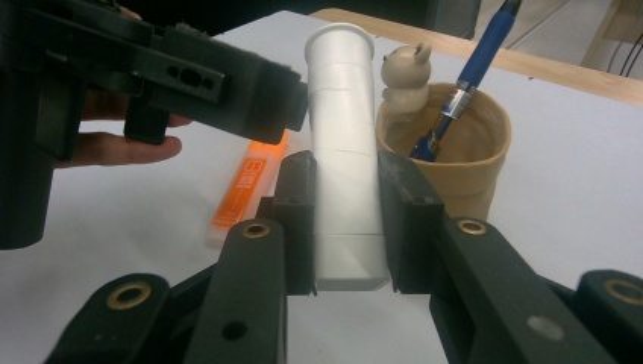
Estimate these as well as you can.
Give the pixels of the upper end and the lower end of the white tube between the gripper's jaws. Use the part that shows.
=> [338, 23] and [353, 289]
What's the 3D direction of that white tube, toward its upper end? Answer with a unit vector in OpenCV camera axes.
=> [-0.01, -0.90, 0.43]
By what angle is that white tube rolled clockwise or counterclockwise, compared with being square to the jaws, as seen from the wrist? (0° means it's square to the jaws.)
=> 1° CCW
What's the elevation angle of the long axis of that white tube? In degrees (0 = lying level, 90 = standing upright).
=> 20°
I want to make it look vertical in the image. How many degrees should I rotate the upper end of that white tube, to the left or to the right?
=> Turn it 3° right
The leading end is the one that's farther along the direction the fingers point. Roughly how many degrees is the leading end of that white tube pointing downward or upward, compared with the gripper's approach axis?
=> 47° up
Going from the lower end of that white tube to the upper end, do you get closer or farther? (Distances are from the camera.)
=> Farther
